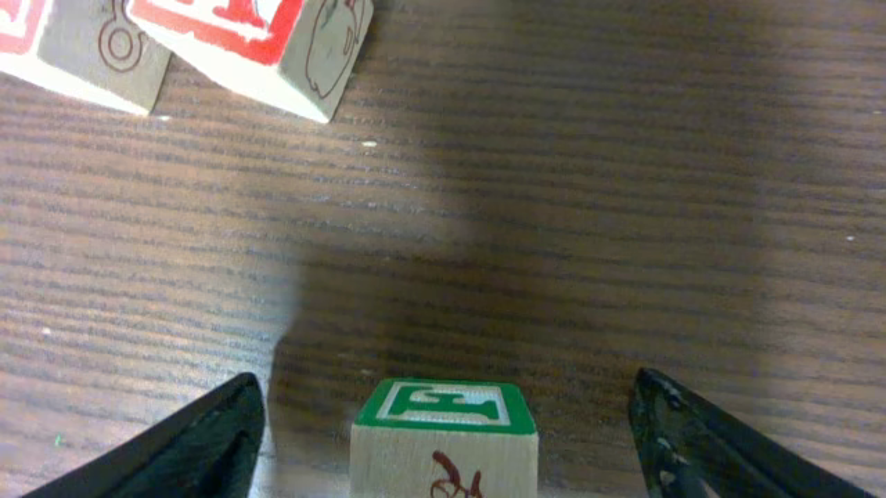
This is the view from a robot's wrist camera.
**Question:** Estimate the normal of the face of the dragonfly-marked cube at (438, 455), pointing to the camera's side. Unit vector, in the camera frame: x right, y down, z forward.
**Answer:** [-0.05, -0.02, -1.00]

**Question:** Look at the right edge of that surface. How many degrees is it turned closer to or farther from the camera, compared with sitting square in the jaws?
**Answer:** Closer by 3 degrees

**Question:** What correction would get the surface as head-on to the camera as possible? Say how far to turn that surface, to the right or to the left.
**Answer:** Turn it right by 4 degrees

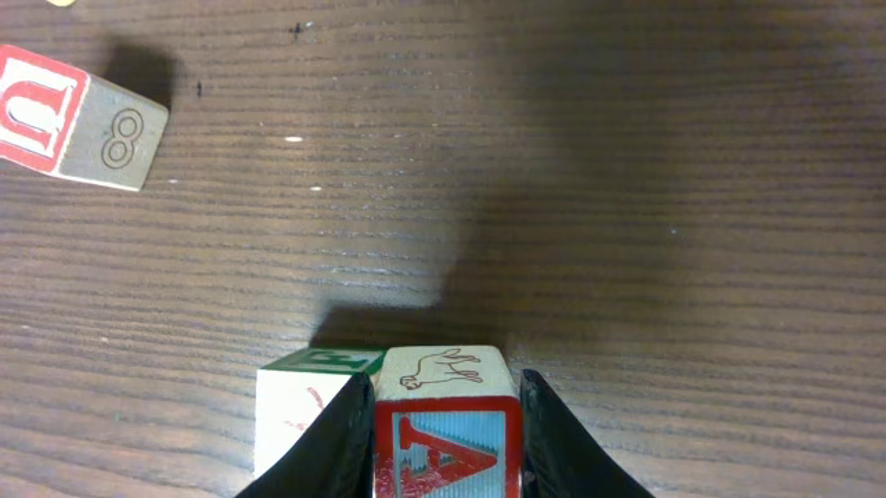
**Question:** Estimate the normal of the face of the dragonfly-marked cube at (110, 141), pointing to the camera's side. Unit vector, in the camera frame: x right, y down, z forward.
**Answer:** [0.93, 0.36, -0.13]

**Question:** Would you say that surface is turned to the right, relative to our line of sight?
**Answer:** Yes

